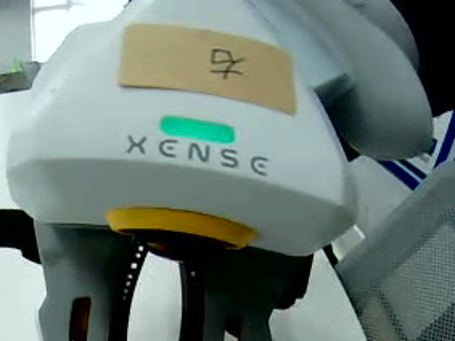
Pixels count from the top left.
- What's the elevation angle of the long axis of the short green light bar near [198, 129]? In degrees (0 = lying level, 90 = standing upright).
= 1°.
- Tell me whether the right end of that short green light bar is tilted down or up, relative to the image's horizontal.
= Down.
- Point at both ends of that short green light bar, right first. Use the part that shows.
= [234, 136] and [160, 124]
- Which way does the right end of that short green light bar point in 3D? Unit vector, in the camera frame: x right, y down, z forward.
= x=0.97, y=0.18, z=0.15
